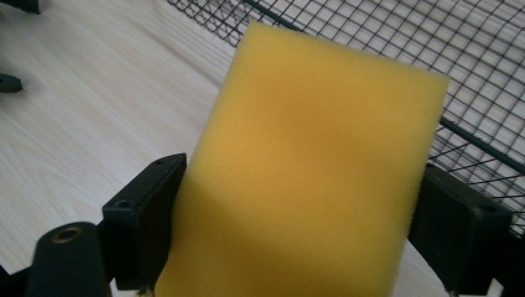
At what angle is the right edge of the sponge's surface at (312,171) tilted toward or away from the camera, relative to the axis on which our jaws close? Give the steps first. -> Normal (right, down, forward): x=-0.10, y=-0.15, z=-0.98
Line between the fingertips: x=1.00, y=0.01, z=0.01
Result: 6 degrees toward
